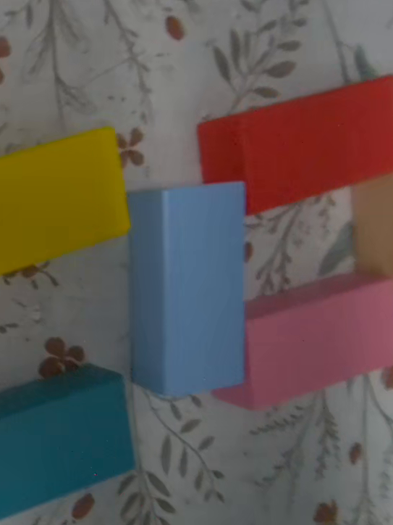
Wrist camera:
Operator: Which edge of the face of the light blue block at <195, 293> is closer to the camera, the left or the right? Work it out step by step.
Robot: Normal (right, down, forward): [0.70, 0.08, -0.71]
Result: left
